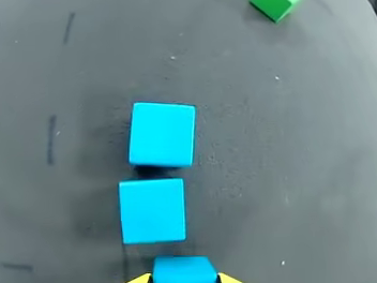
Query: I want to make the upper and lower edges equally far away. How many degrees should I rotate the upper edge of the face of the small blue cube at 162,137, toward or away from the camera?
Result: Turn it toward the camera by 9°
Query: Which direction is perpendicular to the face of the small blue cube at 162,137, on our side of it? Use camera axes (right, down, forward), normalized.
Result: x=0.15, y=-0.15, z=-0.98
